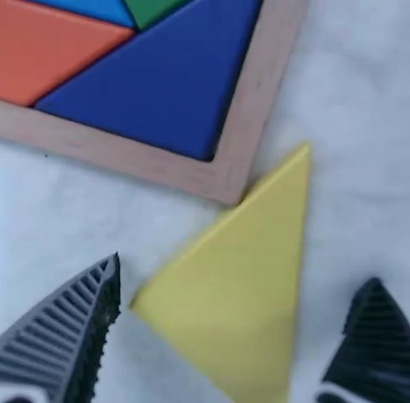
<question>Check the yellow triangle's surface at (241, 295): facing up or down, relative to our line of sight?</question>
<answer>down</answer>
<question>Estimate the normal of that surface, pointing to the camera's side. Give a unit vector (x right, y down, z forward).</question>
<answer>(-0.01, 0.31, -0.95)</answer>
